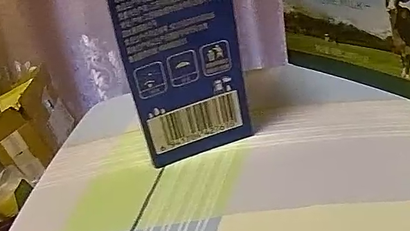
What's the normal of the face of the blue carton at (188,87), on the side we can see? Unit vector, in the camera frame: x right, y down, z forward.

x=0.21, y=0.37, z=-0.91

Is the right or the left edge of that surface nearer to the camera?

Left

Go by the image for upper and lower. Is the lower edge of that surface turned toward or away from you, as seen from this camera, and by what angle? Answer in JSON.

{"direction": "away", "degrees": 19}

